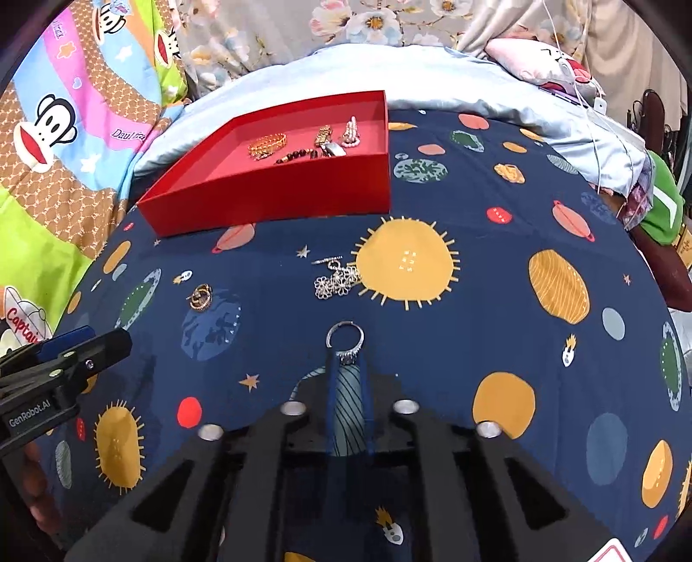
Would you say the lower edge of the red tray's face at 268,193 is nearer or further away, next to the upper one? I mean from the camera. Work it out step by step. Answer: Normal (right, down, forward): x=-0.11, y=0.81, z=-0.58
Result: further away
